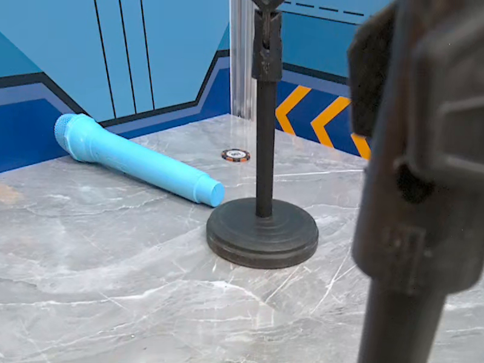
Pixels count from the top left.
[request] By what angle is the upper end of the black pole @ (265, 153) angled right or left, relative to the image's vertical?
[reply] 1° right
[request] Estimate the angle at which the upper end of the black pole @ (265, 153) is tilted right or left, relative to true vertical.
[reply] 1° left
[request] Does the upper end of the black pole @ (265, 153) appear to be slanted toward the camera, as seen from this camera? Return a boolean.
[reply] true
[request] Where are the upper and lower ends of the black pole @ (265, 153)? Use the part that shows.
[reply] (266, 80) and (263, 217)
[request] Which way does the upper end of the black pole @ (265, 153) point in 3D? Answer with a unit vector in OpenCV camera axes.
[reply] [0.00, -0.93, -0.37]
